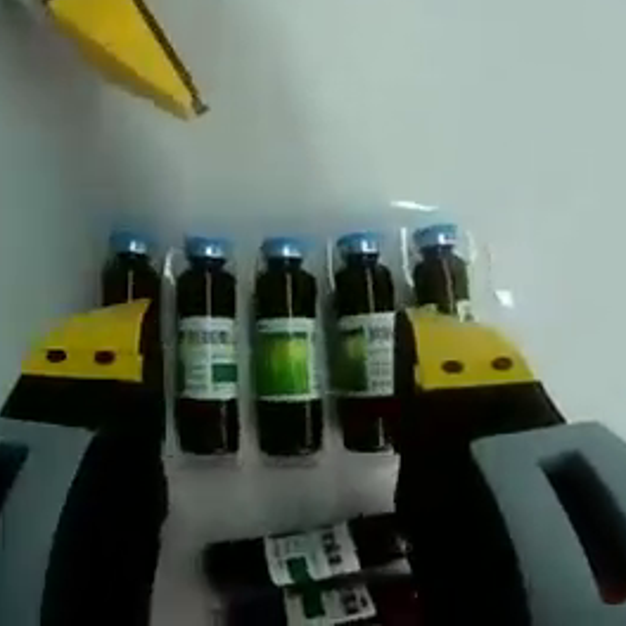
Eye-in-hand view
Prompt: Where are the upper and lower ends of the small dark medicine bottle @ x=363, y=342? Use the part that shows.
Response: x=359, y=233 and x=365, y=450

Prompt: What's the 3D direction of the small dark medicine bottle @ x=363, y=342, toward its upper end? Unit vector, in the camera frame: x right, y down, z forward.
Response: [-0.01, -0.99, 0.12]

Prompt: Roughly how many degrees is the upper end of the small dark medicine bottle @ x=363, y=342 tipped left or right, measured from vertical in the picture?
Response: 2 degrees left

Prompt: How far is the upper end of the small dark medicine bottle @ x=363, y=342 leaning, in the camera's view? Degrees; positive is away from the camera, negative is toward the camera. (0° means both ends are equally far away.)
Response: 3

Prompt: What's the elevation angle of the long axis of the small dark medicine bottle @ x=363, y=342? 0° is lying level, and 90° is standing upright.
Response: 2 degrees

